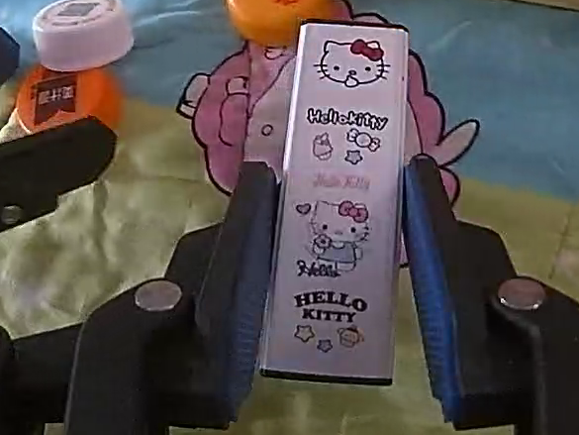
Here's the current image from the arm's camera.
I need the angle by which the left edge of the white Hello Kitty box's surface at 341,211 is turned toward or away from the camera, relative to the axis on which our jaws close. 2 deg away
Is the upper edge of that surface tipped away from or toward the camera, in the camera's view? away
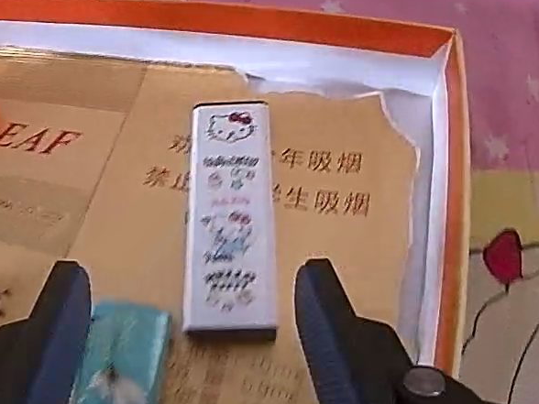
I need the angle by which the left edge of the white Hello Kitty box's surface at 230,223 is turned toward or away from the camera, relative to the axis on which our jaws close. 8 deg away
